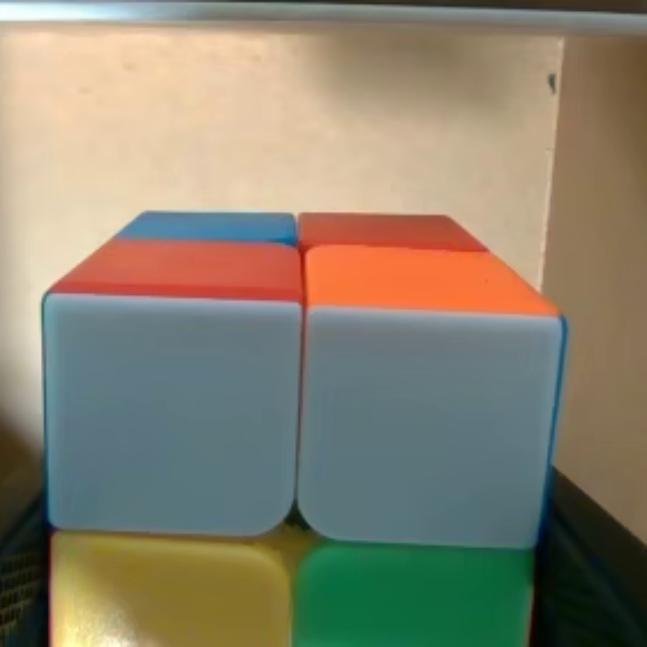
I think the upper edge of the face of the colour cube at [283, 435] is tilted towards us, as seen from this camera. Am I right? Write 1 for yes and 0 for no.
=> 1
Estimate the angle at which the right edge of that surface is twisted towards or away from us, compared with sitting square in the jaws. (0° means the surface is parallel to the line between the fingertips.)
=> 0 deg
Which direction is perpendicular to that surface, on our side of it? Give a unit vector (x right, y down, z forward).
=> x=0.03, y=0.30, z=-0.95
